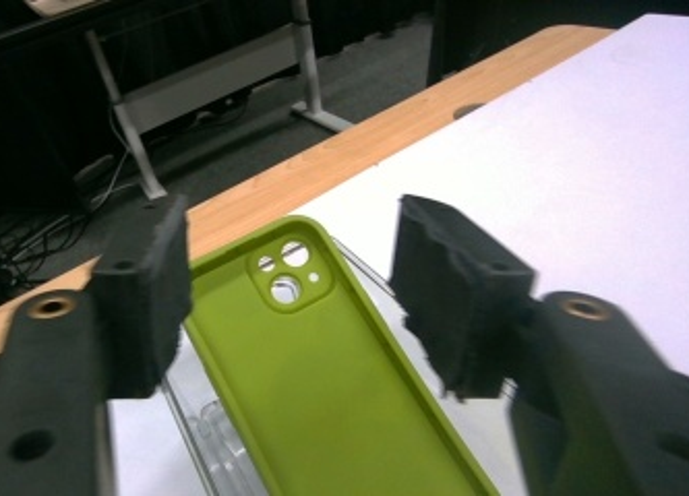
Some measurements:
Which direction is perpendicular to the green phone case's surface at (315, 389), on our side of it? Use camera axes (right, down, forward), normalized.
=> [0.20, -0.38, -0.90]
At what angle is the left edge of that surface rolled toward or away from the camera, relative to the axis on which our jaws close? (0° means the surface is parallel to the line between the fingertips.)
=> 2 deg toward
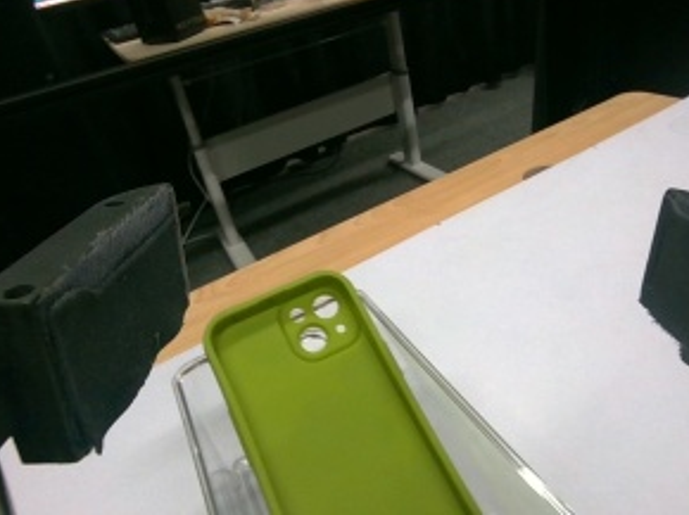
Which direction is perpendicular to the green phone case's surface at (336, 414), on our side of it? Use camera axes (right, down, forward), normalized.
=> [0.01, -0.47, -0.88]
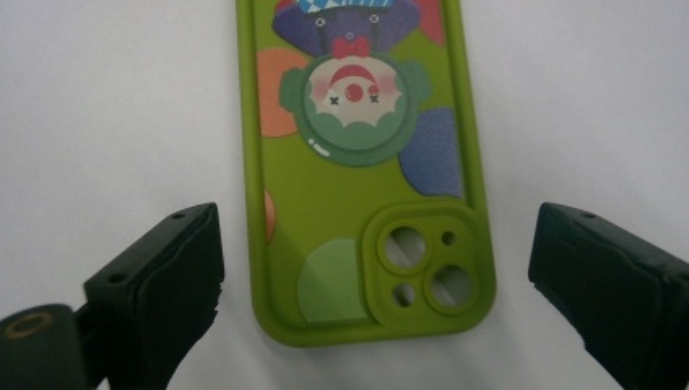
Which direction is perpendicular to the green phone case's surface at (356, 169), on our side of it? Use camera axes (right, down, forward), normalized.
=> [-0.01, -0.10, -0.99]
